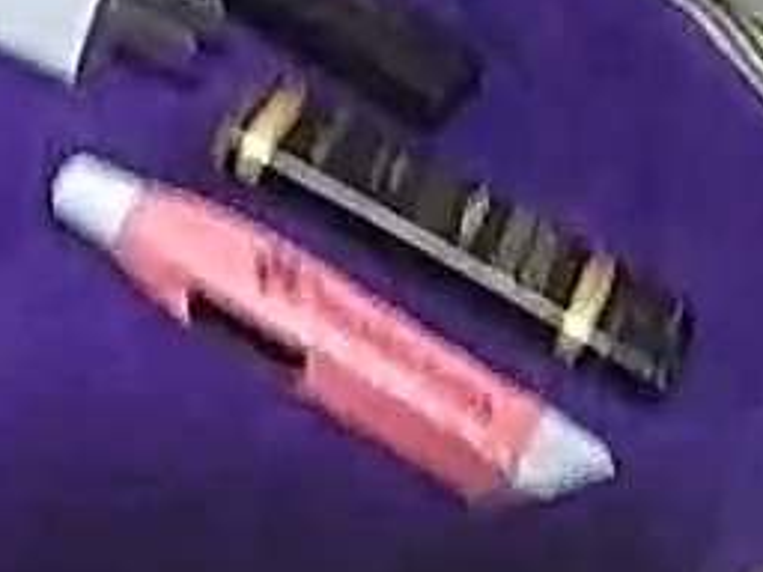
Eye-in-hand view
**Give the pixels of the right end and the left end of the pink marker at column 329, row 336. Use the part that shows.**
column 590, row 509 and column 62, row 172

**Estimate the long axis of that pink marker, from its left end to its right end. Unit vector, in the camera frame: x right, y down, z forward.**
[0.85, 0.53, -0.07]

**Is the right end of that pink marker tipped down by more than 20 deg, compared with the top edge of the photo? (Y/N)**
Y

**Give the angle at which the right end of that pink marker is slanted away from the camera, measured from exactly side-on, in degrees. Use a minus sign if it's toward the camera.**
-4

